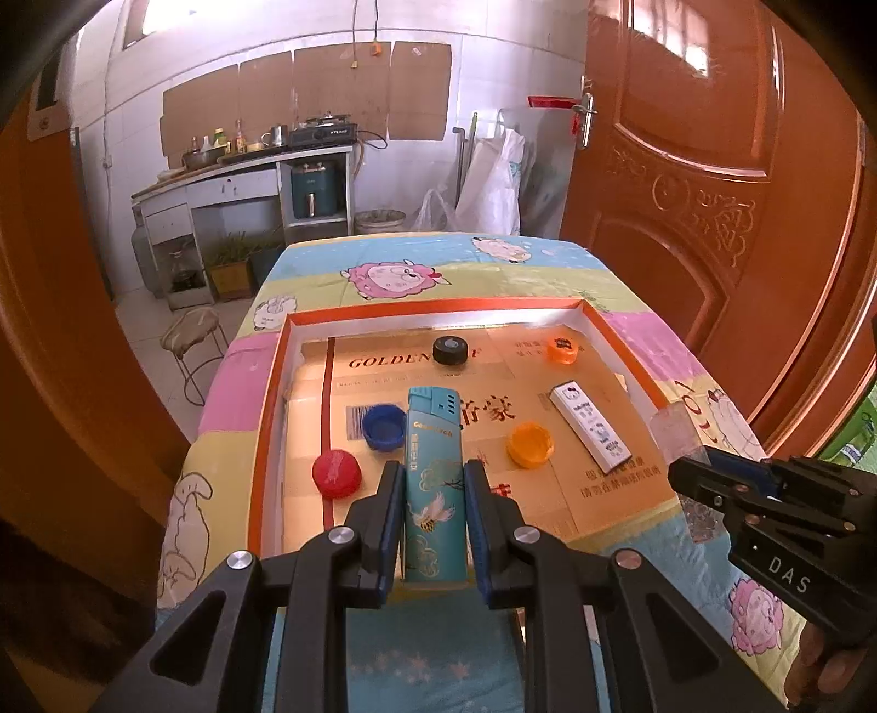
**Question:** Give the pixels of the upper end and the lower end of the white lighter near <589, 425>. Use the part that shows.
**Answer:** <557, 384> and <620, 467>

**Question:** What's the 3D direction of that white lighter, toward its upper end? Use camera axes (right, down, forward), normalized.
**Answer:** [-0.41, -0.66, 0.63]

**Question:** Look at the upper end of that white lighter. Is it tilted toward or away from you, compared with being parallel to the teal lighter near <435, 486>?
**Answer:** toward me

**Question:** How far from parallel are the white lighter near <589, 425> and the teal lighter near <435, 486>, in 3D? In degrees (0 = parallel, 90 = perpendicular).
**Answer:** 24°

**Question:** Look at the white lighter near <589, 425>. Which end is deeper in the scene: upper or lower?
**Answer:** the upper end

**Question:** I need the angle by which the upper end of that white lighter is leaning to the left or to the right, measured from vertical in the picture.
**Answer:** to the left by 37°

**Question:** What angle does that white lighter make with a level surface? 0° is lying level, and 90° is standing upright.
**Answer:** 3°

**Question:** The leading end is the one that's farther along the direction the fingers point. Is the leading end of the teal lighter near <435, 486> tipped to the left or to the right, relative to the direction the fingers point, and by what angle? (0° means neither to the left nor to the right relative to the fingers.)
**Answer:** 0°

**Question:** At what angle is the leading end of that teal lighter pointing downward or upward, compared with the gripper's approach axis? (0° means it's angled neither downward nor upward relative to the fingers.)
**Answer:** upward by 35°

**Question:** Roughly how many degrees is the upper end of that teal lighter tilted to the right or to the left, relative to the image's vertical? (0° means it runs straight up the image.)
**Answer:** 0°

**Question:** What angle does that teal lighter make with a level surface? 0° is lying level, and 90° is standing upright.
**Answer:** 5°

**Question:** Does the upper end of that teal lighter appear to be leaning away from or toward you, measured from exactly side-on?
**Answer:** away from me

